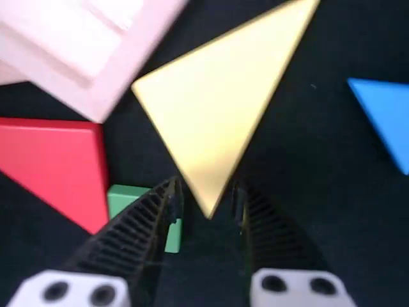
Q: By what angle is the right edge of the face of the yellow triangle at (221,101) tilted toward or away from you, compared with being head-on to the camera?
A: toward by 1 deg
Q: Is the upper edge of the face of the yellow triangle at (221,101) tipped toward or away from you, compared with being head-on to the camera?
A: toward
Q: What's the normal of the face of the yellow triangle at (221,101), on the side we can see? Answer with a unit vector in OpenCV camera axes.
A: [-0.06, 0.48, -0.88]
